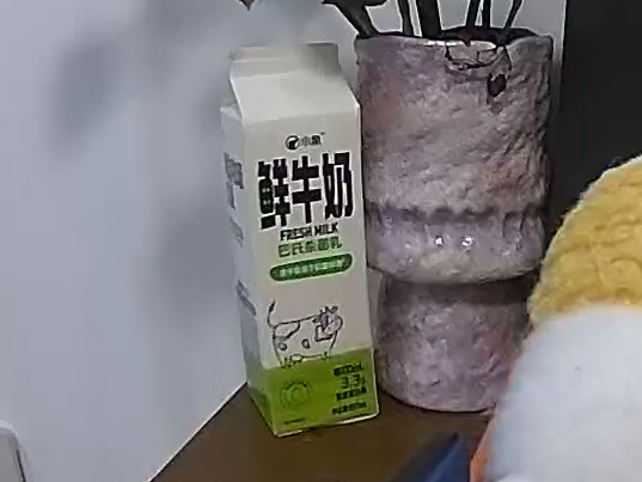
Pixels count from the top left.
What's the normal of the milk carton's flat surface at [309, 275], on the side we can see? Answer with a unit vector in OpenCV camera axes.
x=0.27, y=0.24, z=-0.93
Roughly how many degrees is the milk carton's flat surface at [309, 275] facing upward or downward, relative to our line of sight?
downward by 16 degrees
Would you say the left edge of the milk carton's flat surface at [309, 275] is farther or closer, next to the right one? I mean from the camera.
closer
